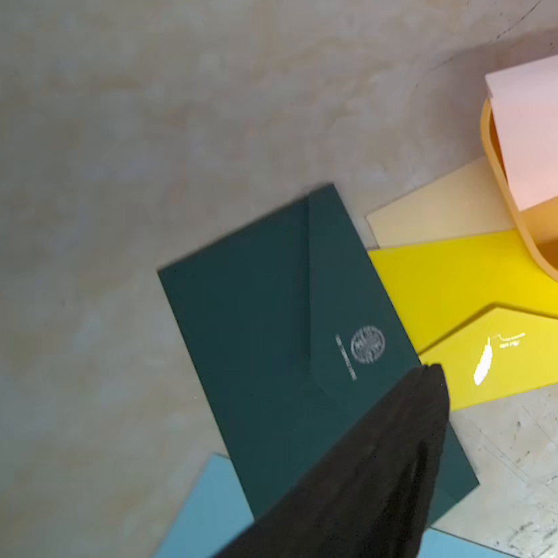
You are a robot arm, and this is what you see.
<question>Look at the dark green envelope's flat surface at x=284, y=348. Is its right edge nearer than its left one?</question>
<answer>yes</answer>
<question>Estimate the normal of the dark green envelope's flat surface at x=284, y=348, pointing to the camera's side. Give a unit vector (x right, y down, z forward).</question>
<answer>(-0.31, -0.11, -0.95)</answer>
